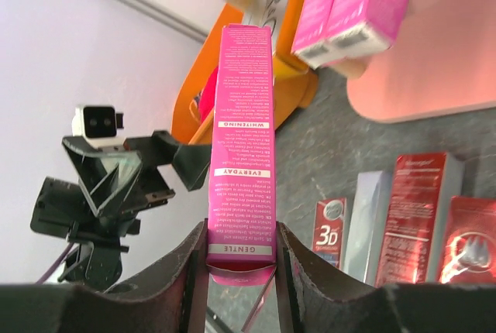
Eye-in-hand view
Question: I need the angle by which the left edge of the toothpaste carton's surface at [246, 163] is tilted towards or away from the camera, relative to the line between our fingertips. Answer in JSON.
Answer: {"direction": "towards", "degrees": 7}

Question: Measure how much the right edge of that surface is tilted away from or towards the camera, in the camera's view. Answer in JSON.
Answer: {"direction": "away", "degrees": 7}

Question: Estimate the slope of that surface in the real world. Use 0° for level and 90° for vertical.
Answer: 64 degrees

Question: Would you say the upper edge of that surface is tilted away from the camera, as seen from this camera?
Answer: yes

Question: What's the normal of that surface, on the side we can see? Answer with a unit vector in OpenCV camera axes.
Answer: x=0.12, y=-0.47, z=-0.88

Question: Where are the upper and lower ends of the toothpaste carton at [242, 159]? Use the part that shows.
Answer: [245, 25] and [240, 285]

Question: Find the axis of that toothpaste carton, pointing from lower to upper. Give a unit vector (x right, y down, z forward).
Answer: x=0.01, y=-0.88, z=0.47

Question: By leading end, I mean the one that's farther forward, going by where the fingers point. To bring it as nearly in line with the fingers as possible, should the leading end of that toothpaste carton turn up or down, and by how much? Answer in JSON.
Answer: {"turn": "down", "degrees": 16}

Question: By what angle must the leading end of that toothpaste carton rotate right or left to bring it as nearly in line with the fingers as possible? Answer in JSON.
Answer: {"turn": "left", "degrees": 1}

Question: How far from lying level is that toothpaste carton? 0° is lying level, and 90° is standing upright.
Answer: 4 degrees

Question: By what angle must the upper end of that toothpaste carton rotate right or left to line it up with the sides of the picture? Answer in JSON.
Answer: {"turn": "left", "degrees": 1}

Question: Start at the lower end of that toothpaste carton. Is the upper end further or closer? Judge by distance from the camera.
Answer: further

